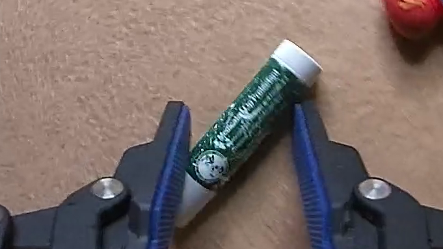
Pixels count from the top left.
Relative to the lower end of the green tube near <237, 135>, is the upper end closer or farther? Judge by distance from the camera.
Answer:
closer
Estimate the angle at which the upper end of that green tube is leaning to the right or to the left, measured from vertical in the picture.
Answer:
right by 37°
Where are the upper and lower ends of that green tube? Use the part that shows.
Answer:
<300, 48> and <170, 219>
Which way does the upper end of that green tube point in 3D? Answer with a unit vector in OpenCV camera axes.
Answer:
x=0.59, y=-0.79, z=-0.16
